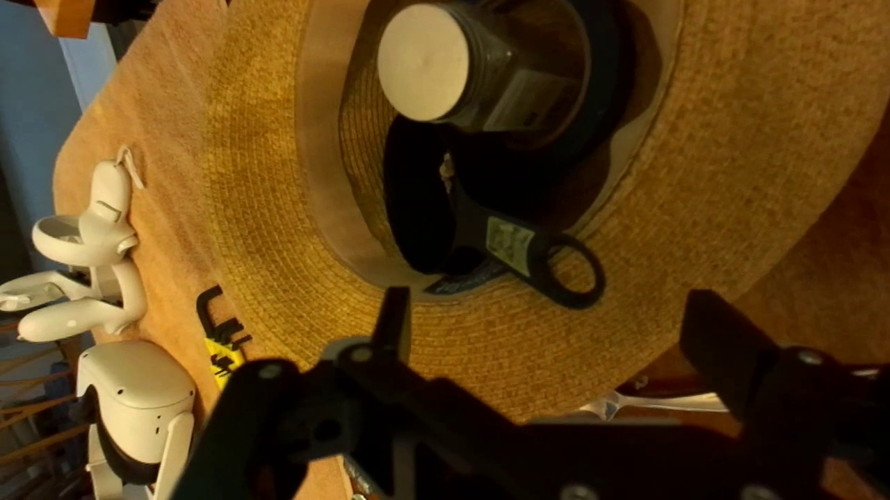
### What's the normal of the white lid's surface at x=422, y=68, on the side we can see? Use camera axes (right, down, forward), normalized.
(-0.51, 0.24, -0.83)

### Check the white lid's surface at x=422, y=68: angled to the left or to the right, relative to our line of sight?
left

